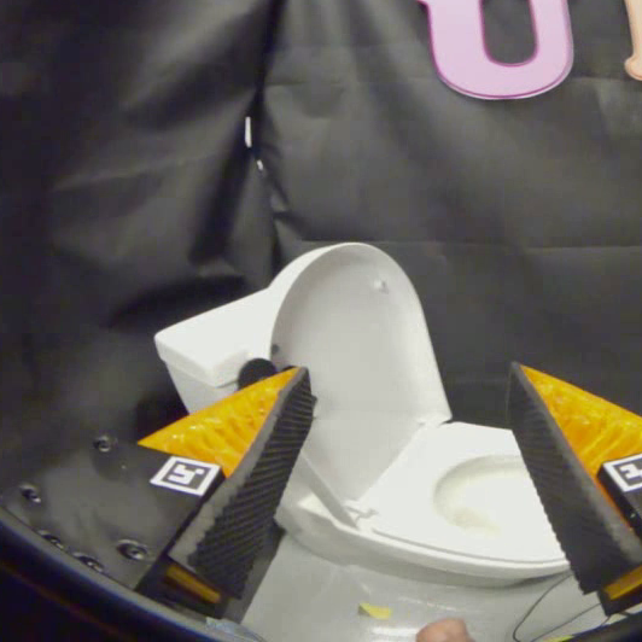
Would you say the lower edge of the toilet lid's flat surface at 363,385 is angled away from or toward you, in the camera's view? away from me
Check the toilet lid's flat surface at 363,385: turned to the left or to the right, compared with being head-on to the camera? to the right
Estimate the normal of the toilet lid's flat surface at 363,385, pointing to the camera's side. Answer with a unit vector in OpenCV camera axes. (0.74, 0.08, -0.67)
